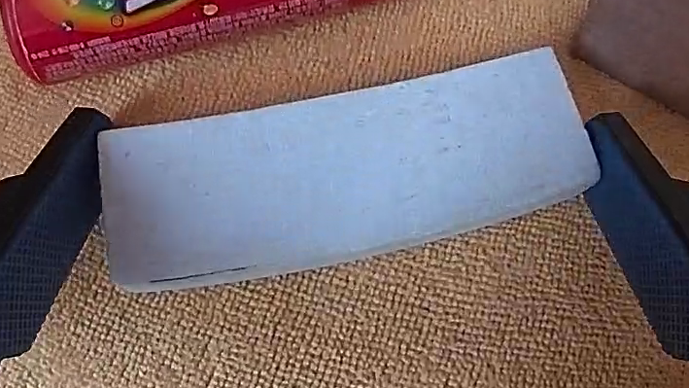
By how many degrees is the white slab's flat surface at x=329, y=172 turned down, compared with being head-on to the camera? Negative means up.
-14
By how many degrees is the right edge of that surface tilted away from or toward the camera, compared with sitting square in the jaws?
0°
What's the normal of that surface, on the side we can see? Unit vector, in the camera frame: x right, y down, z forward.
[0.02, -0.21, -0.98]
